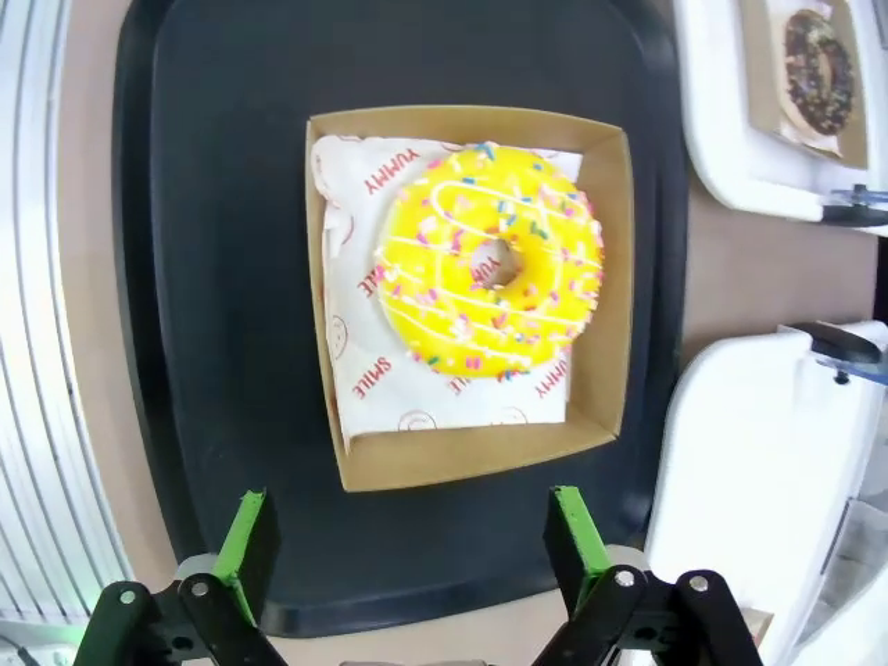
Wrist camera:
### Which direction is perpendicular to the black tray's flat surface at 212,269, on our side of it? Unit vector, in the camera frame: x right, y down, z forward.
(0.27, 0.20, -0.94)

